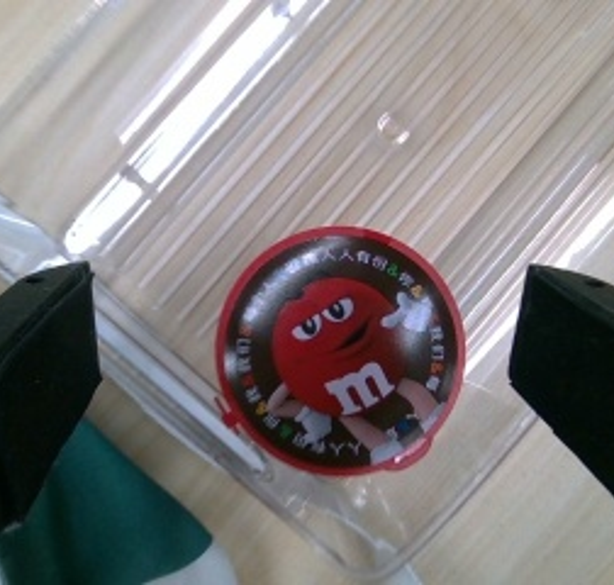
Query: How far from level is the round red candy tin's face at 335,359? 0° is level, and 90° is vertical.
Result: 3 degrees
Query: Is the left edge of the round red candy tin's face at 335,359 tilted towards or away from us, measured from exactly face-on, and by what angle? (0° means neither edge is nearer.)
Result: 5 degrees towards us
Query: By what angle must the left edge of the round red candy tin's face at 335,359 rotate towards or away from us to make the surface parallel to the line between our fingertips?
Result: Turn it 2 degrees towards us
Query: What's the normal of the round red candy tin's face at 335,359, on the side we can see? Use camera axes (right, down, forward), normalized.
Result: [0.04, -0.09, -1.00]
